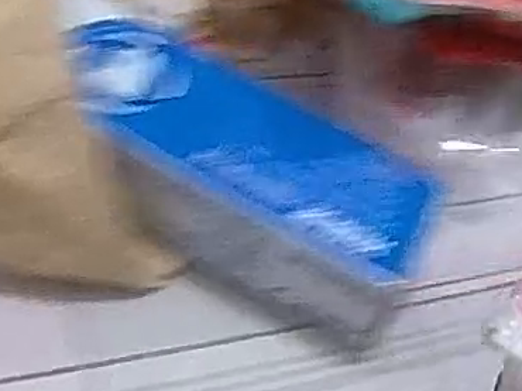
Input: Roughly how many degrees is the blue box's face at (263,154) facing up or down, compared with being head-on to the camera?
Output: Up by 42 degrees
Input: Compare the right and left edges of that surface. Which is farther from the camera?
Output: The right edge
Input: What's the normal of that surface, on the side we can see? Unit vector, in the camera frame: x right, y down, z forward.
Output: [0.21, -0.62, -0.76]
